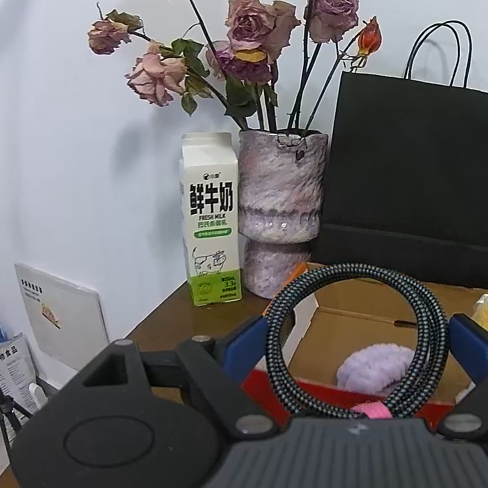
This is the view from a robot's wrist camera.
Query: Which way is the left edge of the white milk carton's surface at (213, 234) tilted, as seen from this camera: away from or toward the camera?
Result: toward the camera
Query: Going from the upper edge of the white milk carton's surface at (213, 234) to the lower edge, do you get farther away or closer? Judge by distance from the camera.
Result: farther away
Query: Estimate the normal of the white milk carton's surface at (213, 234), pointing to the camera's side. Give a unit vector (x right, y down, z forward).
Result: (0.26, 0.33, -0.91)
